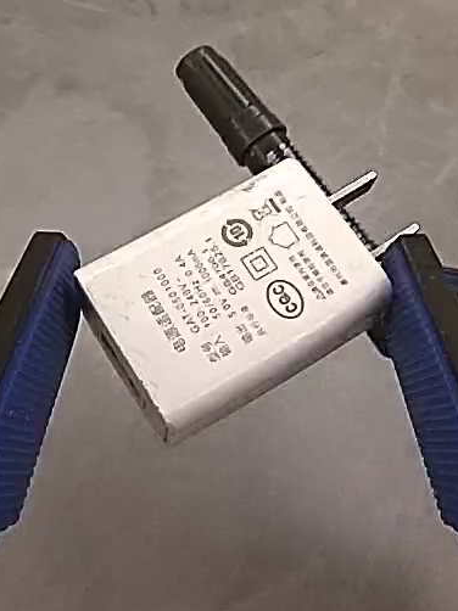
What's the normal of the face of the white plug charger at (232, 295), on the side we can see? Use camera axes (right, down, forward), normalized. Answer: (0.05, -0.34, -0.94)
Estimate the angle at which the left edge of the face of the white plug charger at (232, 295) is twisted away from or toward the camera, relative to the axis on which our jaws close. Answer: toward by 2°
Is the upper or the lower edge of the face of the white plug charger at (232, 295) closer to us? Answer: lower
